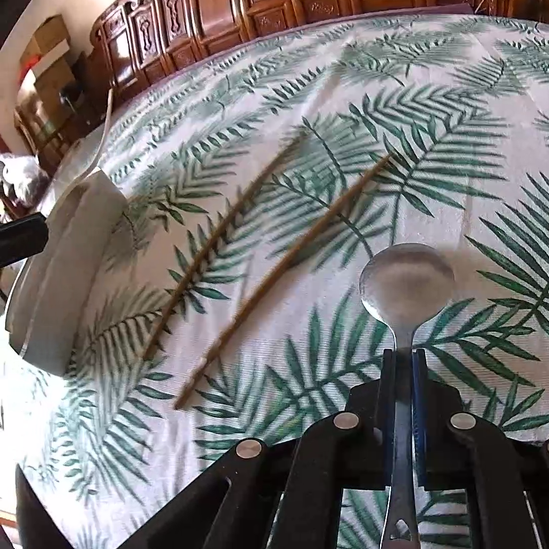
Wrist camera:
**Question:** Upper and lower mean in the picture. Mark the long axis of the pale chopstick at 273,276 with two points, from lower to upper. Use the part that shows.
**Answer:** 174,408 and 389,157

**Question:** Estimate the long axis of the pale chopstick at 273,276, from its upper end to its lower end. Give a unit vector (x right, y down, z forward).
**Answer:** (-0.66, 0.74, -0.09)

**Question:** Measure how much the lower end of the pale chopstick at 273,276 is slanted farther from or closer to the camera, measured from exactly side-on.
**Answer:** closer to the camera by 6°

